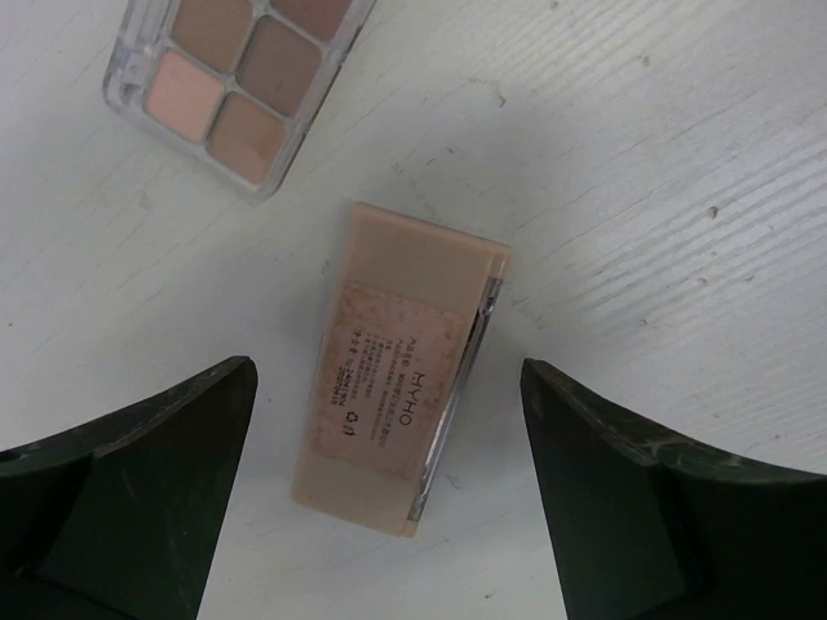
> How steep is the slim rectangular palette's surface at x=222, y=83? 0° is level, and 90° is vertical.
1 degree
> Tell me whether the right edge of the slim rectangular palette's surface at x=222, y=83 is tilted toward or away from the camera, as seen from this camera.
toward
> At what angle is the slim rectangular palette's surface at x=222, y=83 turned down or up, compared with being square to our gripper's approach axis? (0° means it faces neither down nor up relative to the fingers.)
32 degrees up
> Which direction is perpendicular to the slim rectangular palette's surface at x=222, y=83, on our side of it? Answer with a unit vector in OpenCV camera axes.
(-0.16, 0.31, -0.94)
